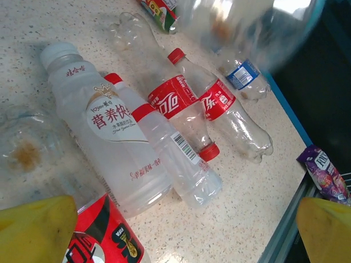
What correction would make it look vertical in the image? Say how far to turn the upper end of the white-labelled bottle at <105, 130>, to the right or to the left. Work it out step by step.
Ends: upper <52, 44>; lower <152, 205>
Result: Turn it 32 deg to the right.
